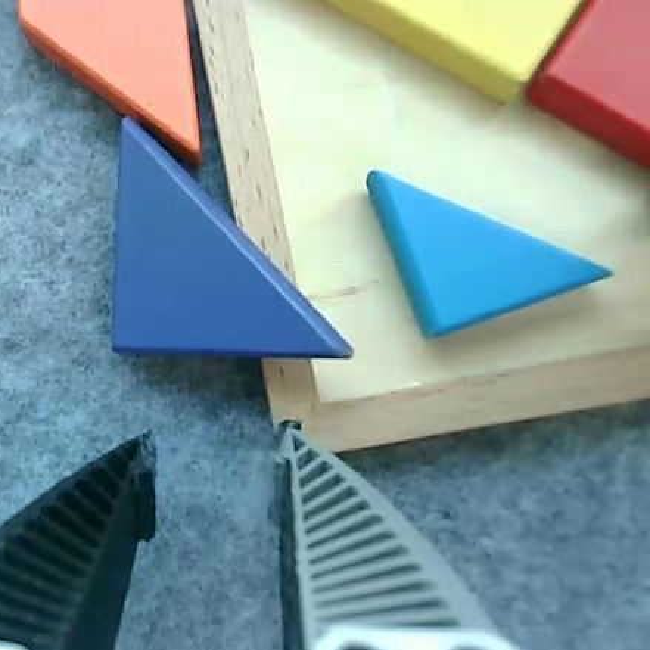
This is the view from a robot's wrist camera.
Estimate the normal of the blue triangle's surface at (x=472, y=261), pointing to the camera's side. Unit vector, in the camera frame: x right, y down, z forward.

x=0.11, y=-0.13, z=-0.98

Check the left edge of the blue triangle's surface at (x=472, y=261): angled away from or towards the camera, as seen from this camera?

Towards

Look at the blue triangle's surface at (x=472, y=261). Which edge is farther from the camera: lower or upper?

Upper

